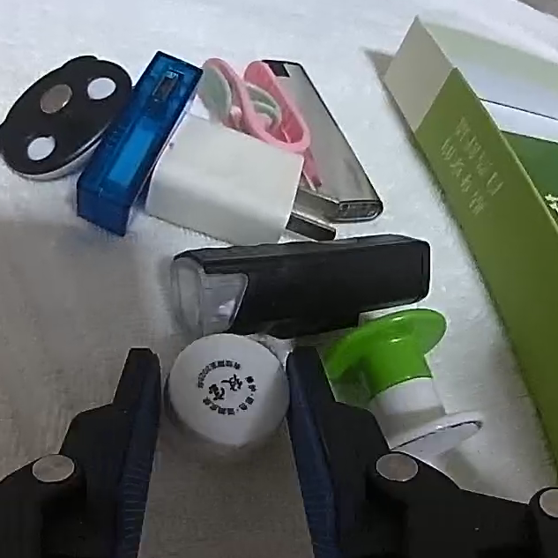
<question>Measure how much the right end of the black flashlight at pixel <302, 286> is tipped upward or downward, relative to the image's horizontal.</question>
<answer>Upward by 7 degrees</answer>
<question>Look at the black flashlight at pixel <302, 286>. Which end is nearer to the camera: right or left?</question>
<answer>The left end</answer>
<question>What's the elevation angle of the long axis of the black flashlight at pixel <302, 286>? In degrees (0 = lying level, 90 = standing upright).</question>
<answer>1 degree</answer>
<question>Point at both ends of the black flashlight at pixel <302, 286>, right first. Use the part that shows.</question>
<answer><433, 270> and <171, 300></answer>
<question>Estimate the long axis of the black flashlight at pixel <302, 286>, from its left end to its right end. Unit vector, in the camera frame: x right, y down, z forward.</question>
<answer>(0.90, -0.09, 0.43)</answer>
